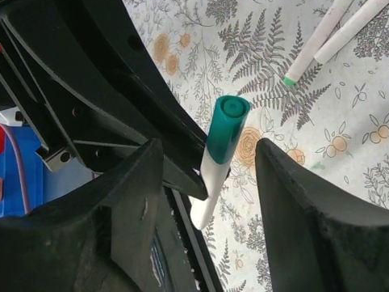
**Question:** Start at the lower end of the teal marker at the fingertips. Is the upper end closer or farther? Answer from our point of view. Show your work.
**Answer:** Ends: upper [233, 95]; lower [200, 229]
Axis, lower to upper (right, down, forward): (0.07, -0.53, -0.84)
Result: closer

